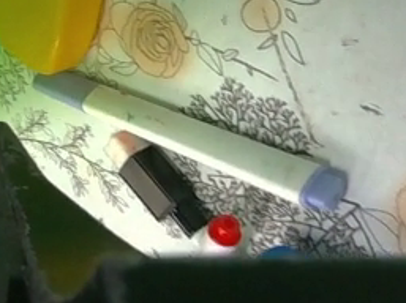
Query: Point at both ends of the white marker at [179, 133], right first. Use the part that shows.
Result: [342, 199] and [35, 75]
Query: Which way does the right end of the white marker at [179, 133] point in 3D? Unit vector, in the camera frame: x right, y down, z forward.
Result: x=0.79, y=0.33, z=-0.51
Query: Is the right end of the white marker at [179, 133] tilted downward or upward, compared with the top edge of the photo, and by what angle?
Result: 22 deg downward.
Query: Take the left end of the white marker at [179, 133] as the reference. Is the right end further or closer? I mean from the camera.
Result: Closer.
